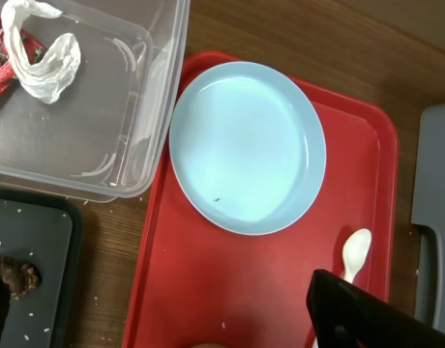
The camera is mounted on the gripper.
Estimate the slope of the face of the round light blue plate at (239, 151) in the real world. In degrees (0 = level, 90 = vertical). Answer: 1 deg
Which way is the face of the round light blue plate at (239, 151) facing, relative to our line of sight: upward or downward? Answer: Upward
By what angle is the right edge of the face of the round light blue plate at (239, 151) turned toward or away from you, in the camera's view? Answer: Away from me by 29 deg
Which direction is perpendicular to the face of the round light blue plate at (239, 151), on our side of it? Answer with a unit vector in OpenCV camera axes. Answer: x=0.43, y=-0.11, z=-0.89
